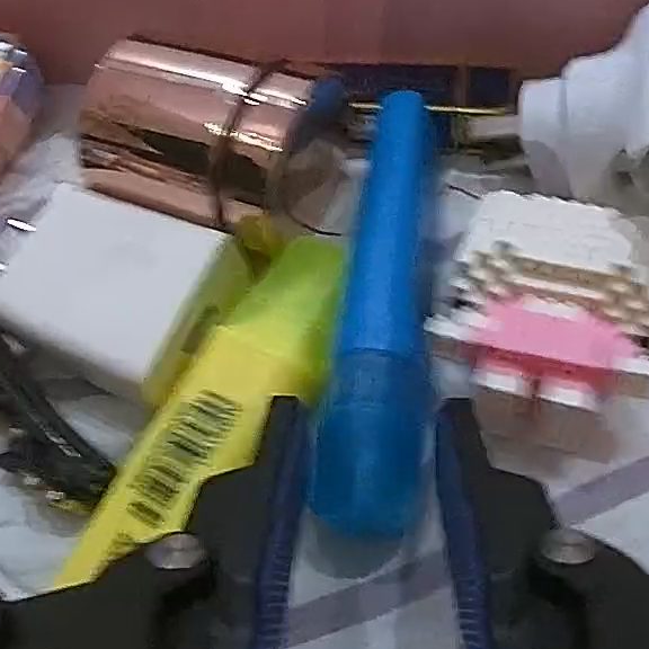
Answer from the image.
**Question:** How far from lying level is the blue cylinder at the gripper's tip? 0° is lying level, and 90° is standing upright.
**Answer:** 2 deg

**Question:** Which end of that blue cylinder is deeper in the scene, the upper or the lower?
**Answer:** The upper end

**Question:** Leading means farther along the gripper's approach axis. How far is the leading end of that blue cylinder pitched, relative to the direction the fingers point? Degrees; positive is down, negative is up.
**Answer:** -37

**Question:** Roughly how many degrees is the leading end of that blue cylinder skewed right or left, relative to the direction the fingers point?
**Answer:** Right by 7 deg

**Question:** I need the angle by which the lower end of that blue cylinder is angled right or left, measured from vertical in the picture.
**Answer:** Left by 5 deg

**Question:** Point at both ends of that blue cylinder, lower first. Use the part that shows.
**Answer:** [364, 546] and [406, 91]

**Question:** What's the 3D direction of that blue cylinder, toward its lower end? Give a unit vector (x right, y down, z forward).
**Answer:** x=-0.13, y=0.84, z=-0.52

